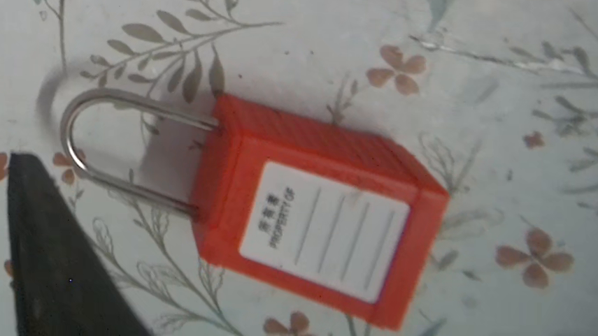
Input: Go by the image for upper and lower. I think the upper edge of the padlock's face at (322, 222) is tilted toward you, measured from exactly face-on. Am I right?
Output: yes
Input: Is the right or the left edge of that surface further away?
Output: right
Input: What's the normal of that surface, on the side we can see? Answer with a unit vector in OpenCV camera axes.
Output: [0.26, 0.53, -0.81]
